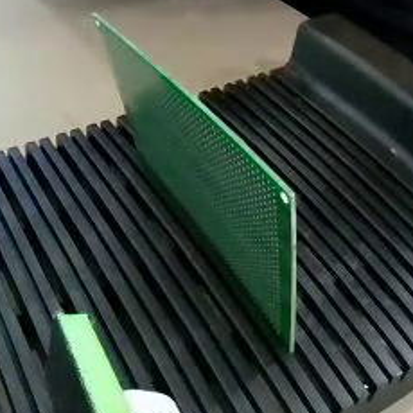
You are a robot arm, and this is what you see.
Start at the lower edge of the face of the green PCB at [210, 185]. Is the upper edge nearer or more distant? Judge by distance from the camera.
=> nearer
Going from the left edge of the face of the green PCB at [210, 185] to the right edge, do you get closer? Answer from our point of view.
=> yes
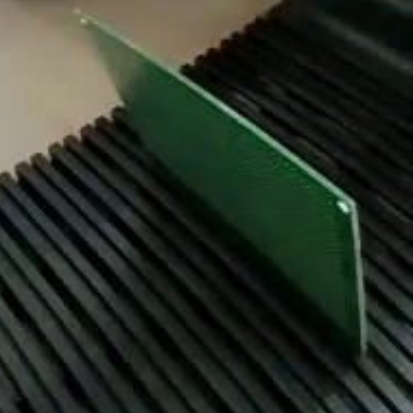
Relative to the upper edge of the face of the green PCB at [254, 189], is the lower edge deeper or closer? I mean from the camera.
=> deeper
